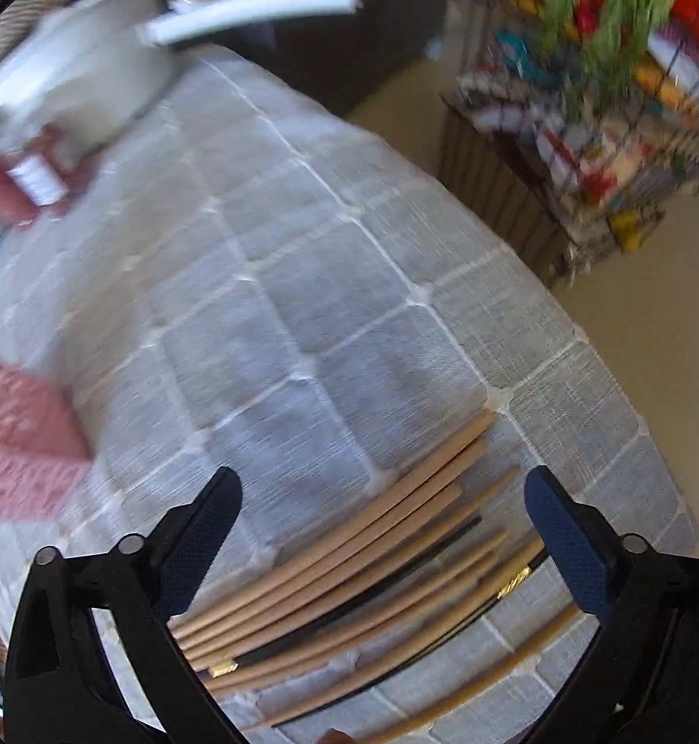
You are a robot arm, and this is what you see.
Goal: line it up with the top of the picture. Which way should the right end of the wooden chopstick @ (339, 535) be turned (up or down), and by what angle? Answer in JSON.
{"turn": "down", "degrees": 35}
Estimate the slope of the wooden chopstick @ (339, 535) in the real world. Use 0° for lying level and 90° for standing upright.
1°.
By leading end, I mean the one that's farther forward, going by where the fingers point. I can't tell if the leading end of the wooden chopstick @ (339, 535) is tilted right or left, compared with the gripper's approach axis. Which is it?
Right.
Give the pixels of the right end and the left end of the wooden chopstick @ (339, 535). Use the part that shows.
(493, 413) and (174, 636)
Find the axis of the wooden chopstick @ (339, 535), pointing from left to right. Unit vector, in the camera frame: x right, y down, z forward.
x=0.80, y=-0.59, z=0.09
